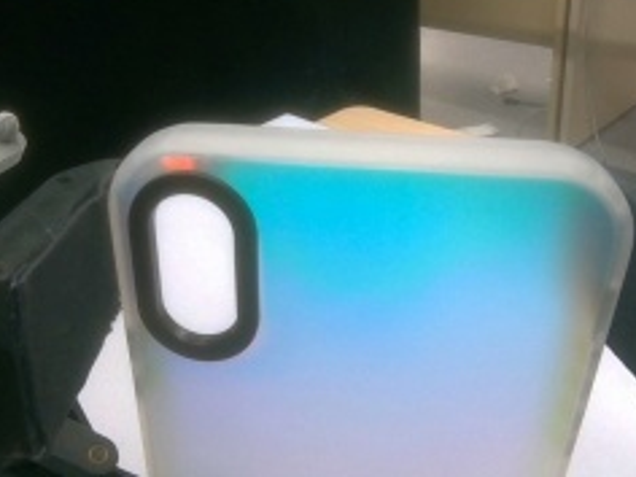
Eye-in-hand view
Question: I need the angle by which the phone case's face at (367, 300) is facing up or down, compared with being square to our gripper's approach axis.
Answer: 3 deg down

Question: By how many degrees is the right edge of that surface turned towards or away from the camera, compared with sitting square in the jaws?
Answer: 4 deg towards the camera

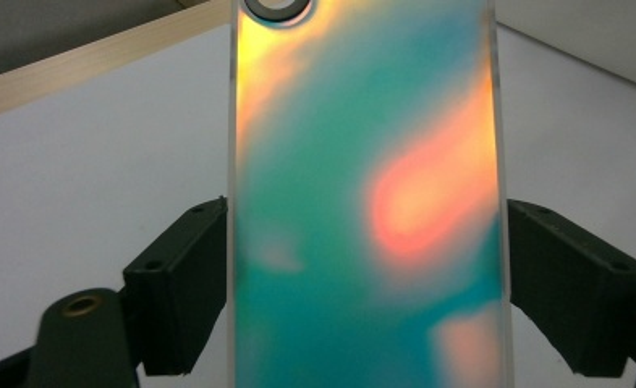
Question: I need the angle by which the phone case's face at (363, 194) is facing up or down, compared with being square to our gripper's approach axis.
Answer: 22 deg up

